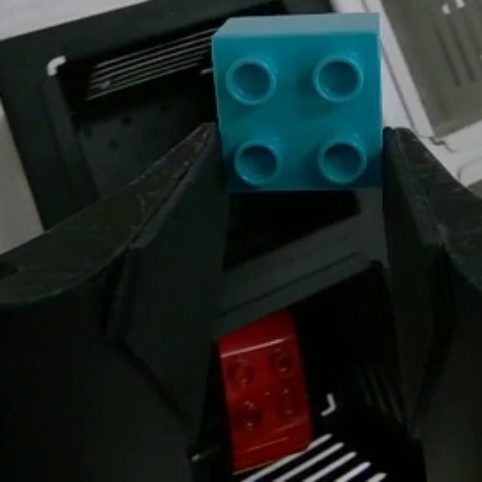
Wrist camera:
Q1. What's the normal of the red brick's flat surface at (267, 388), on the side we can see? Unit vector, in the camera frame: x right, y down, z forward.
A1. (0.23, -0.04, -0.97)

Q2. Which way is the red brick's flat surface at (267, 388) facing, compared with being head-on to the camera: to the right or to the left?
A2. right

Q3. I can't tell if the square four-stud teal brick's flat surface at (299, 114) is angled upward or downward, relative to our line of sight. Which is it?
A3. down

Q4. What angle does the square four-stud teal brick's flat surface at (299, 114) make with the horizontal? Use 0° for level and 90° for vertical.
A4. 35 degrees

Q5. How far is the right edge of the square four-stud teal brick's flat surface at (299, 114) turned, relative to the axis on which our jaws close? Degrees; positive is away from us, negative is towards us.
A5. -2

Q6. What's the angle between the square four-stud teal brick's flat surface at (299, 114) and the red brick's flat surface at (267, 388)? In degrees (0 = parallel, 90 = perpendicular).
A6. 37 degrees

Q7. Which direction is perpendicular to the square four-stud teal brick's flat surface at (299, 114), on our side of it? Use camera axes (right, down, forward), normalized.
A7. (-0.16, 0.45, -0.88)

